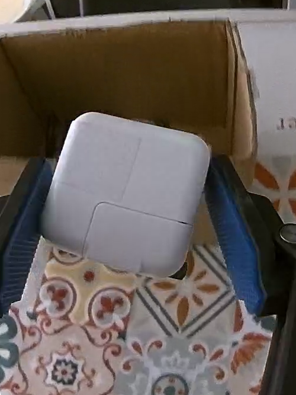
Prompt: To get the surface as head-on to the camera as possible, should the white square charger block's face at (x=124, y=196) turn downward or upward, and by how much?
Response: turn it downward by 3°

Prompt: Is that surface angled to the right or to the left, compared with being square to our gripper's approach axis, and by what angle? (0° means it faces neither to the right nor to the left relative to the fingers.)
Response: to the left by 6°

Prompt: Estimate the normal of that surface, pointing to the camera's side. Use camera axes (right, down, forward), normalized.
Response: x=-0.03, y=-0.06, z=-1.00

